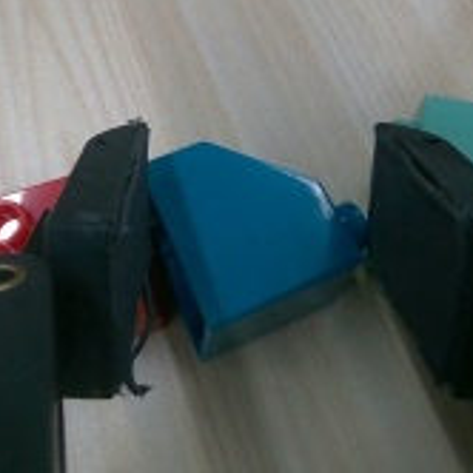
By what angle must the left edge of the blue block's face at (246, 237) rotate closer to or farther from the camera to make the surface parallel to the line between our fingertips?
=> 0 degrees.
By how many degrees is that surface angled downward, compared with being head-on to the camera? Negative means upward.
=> -21
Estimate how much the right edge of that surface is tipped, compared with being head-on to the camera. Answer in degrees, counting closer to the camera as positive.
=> -4
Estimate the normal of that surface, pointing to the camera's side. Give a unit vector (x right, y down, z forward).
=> [0.05, -0.36, -0.93]
